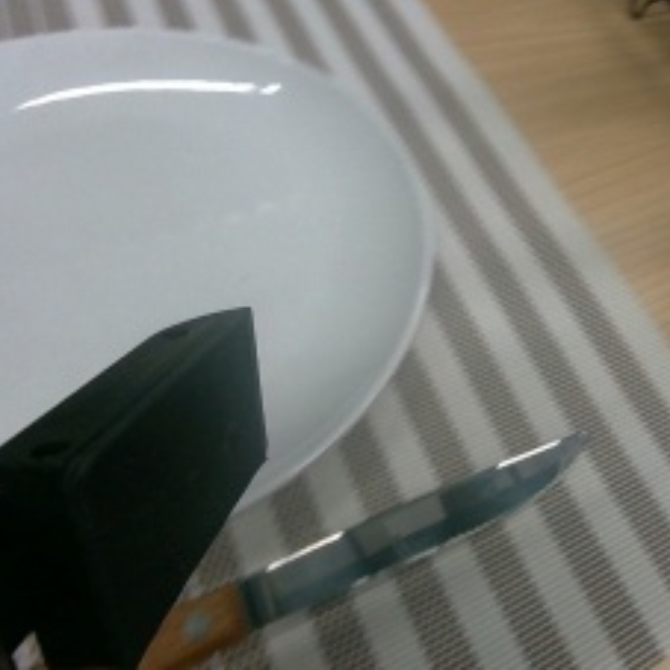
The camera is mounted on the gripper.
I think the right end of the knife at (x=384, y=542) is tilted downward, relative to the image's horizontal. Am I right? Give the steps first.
Ends: right (x=587, y=447); left (x=137, y=656)
Result: no

